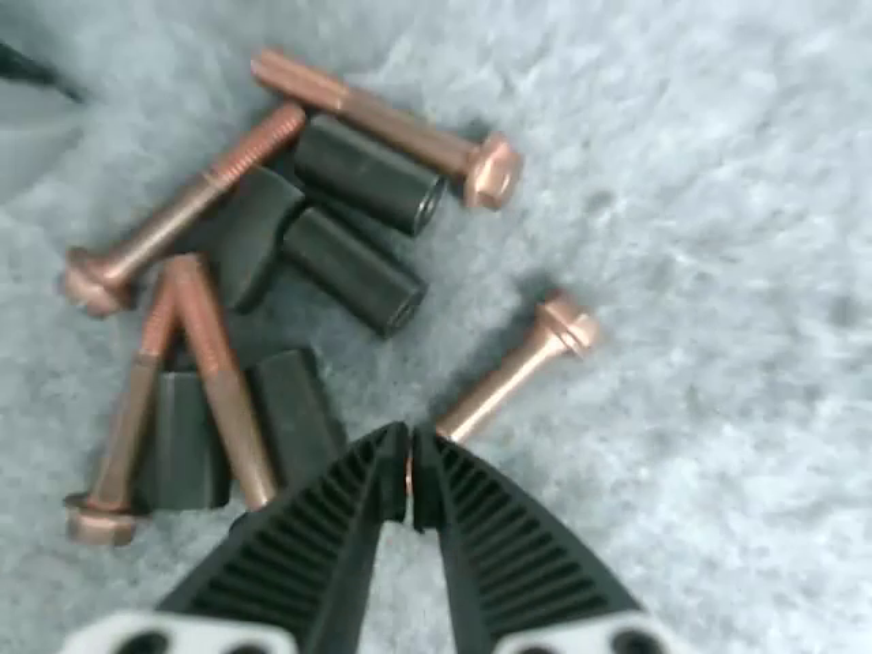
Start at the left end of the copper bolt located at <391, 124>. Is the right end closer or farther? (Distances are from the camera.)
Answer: Closer.
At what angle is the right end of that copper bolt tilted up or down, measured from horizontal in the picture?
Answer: Down by 26°.
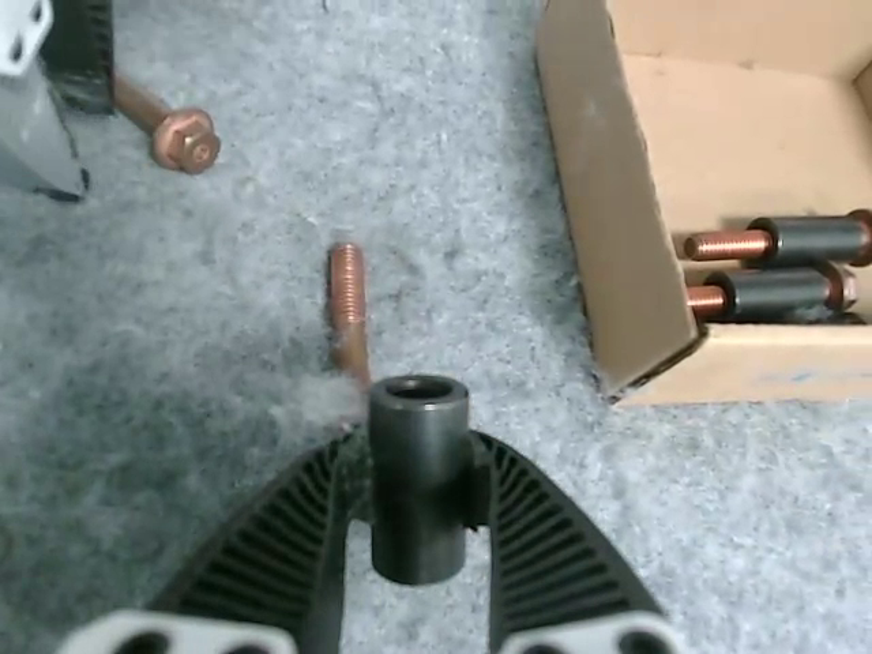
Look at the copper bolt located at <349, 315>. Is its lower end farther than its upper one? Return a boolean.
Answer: False
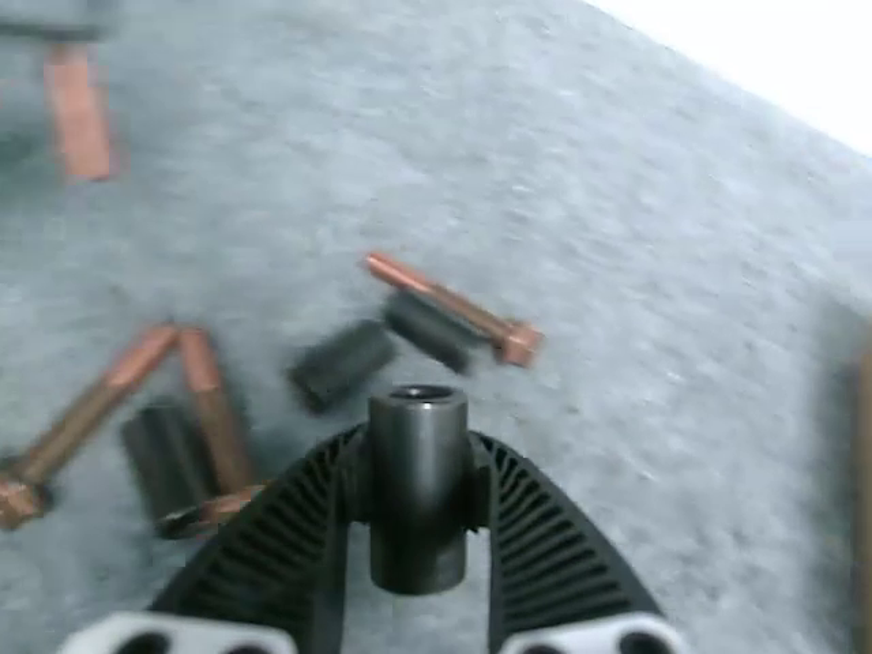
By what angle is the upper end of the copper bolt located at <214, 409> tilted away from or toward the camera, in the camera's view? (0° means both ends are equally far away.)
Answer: Away by 31°.
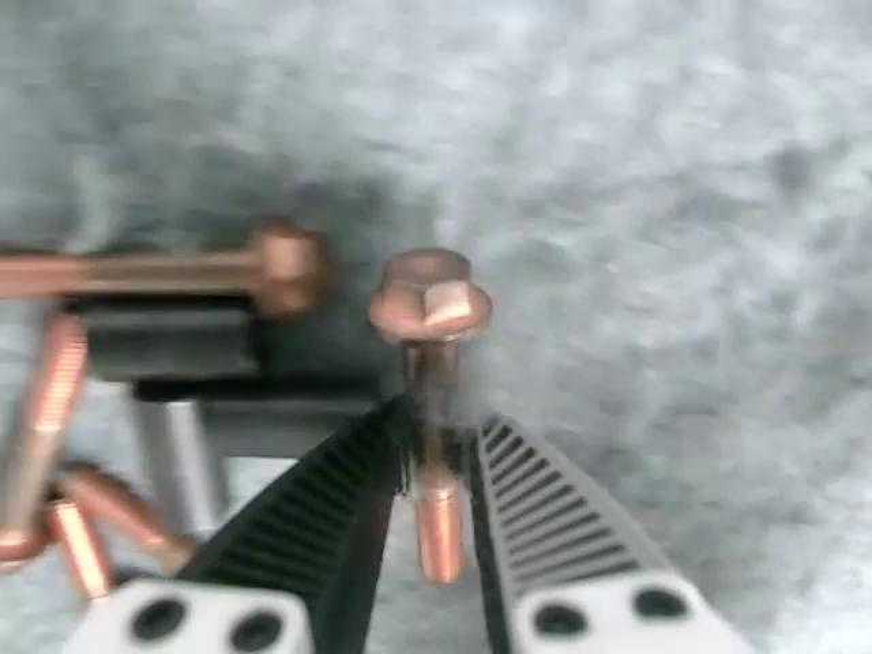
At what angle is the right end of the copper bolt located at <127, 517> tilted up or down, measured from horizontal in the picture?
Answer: Down by 38°.
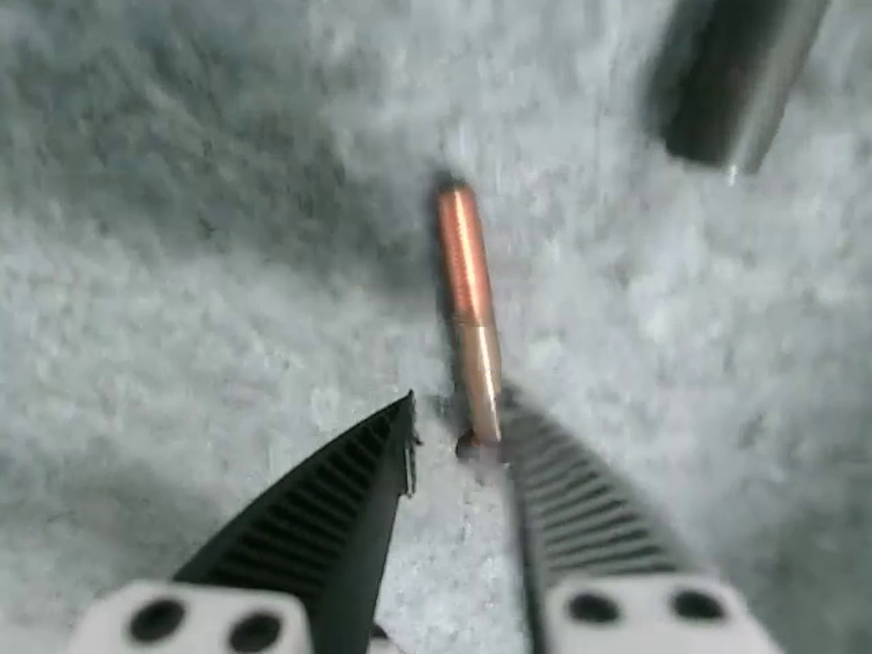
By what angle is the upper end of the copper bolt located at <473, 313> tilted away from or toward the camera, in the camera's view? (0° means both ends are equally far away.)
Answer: Toward by 22°.
